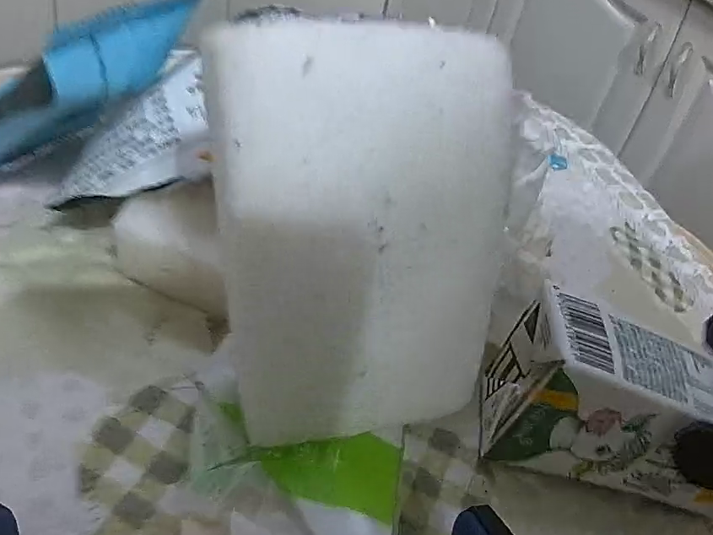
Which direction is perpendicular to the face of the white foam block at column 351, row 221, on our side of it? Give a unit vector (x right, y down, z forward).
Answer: (0.32, 0.38, -0.87)
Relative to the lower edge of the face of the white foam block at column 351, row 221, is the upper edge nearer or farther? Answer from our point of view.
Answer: Nearer
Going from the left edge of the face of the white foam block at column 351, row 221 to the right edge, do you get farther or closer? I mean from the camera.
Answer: Farther
